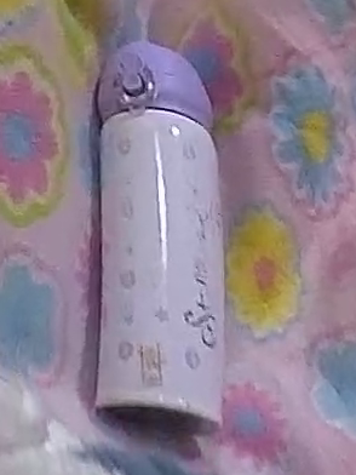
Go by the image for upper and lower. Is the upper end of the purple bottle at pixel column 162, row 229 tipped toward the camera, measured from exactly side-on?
No.

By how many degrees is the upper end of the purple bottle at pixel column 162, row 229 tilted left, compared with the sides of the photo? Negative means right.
2

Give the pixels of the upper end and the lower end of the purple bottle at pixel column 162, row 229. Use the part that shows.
column 146, row 41 and column 159, row 417

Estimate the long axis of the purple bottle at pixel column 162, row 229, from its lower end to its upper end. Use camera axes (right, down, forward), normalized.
x=0.04, y=-0.92, z=0.40

